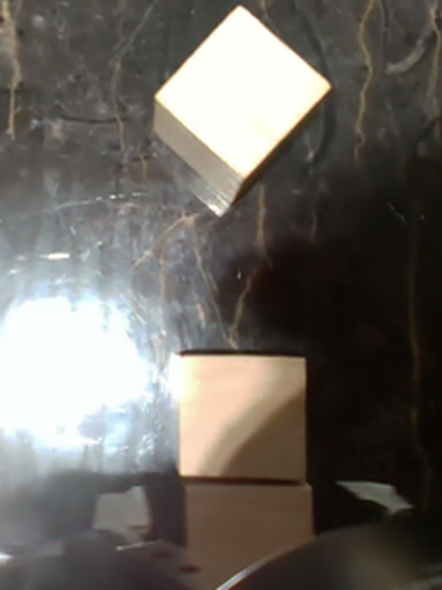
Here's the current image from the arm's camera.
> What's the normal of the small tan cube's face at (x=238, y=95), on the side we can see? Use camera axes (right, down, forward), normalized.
x=0.09, y=-0.05, z=-0.99
